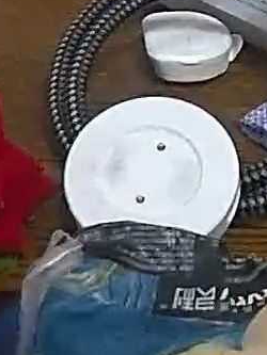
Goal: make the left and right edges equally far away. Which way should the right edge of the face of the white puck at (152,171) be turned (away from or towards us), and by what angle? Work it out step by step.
Normal (right, down, forward): (-0.09, -0.50, -0.86)
Result: turn it 5° away from us
